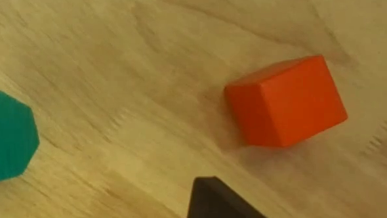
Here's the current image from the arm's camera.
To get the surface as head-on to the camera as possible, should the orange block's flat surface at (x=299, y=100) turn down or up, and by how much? Turn it down by 2 deg.
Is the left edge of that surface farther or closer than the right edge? Closer.
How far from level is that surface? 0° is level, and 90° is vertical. 1 deg.
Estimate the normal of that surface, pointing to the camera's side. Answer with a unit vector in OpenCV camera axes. (0.43, -0.02, -0.90)
